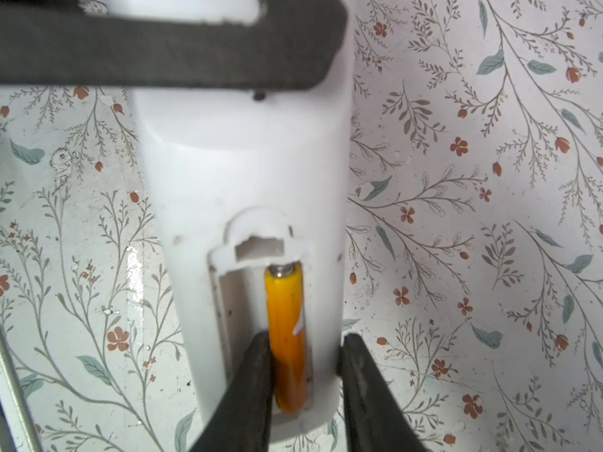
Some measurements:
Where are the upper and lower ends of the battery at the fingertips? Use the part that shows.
x=281, y=263 and x=293, y=412
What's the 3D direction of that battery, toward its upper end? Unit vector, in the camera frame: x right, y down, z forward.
[-0.06, -0.91, -0.42]
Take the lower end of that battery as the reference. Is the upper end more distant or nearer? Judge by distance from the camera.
Nearer.
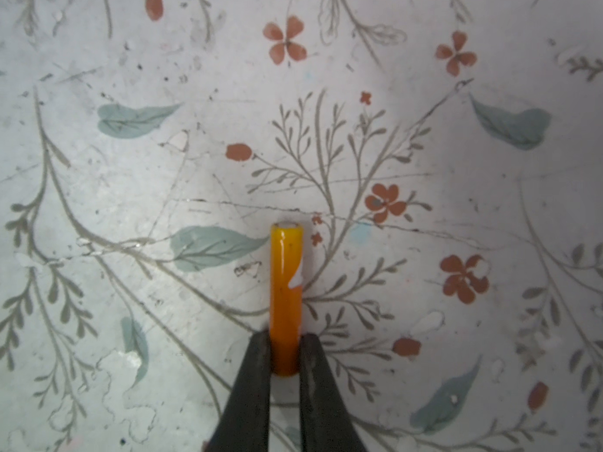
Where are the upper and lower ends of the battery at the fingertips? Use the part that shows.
x=285, y=224 and x=285, y=376
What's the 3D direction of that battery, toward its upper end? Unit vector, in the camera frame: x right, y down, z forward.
[0.01, -0.98, -0.21]
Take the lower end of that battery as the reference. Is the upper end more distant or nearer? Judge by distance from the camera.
Nearer.
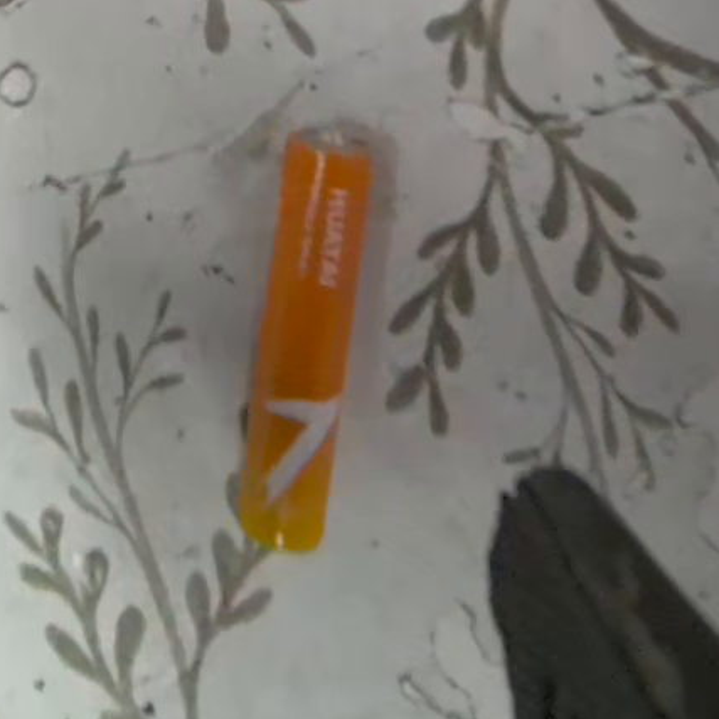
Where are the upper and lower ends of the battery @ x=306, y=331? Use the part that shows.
x=332, y=133 and x=278, y=549
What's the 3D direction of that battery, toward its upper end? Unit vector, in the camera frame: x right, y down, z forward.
[0.16, -0.94, -0.31]
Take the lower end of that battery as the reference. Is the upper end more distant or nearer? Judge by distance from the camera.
Nearer.
